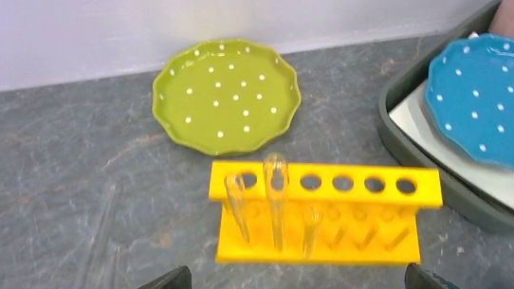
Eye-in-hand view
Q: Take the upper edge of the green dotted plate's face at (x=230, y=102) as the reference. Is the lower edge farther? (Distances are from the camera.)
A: No.
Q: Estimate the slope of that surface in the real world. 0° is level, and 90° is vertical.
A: 1 degree.
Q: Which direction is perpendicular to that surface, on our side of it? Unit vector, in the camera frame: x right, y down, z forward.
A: [-0.05, -0.57, -0.82]
